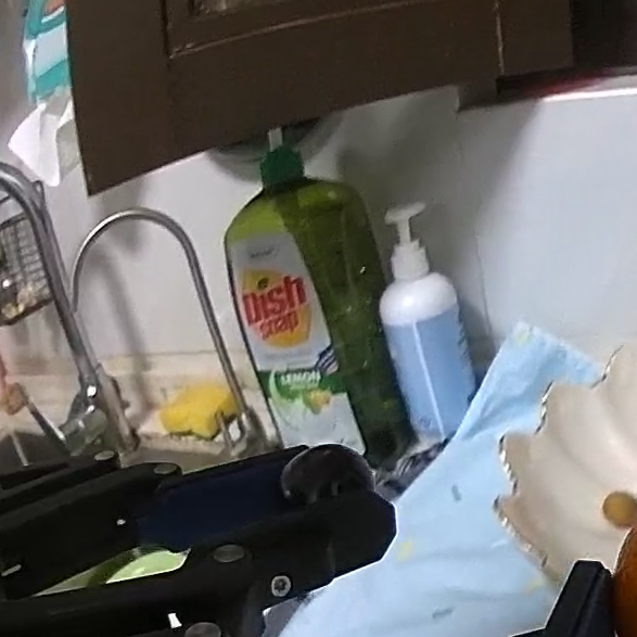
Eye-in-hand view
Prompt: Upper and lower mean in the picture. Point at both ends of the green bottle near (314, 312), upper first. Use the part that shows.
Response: (274, 147) and (369, 473)

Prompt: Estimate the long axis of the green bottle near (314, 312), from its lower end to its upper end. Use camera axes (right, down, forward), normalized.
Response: x=-0.31, y=-0.93, z=-0.20

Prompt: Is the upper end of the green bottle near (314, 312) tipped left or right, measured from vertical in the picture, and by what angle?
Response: Left by 16 deg

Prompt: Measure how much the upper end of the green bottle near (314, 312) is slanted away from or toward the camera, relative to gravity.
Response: Away by 6 deg

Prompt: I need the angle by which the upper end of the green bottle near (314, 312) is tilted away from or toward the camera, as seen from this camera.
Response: Toward by 12 deg

